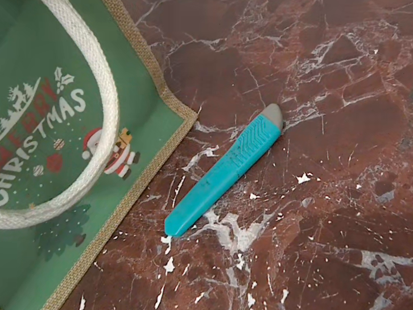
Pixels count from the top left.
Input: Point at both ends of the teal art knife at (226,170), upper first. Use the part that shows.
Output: (283,111) and (166,234)
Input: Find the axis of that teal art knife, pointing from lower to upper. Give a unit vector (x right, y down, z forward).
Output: x=0.72, y=-0.69, z=0.11
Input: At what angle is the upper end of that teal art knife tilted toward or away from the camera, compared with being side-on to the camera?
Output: away from the camera by 7°
